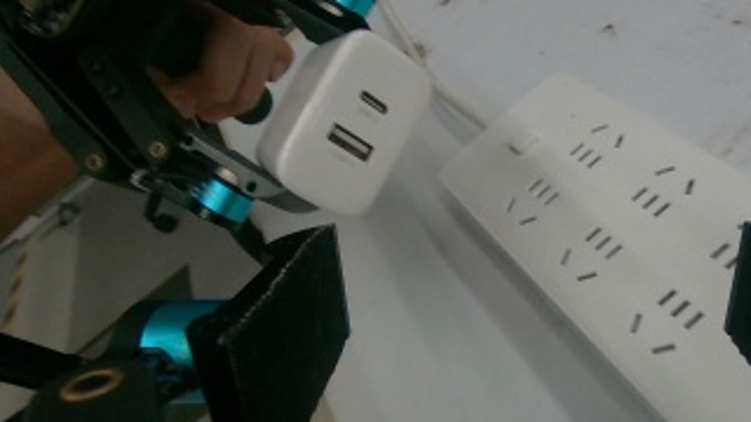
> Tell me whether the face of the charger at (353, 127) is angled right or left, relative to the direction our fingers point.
right
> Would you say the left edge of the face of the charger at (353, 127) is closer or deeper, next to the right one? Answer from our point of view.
closer
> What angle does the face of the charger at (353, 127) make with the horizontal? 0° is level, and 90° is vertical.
67 degrees
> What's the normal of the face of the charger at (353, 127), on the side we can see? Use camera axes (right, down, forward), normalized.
x=0.19, y=0.13, z=-0.97
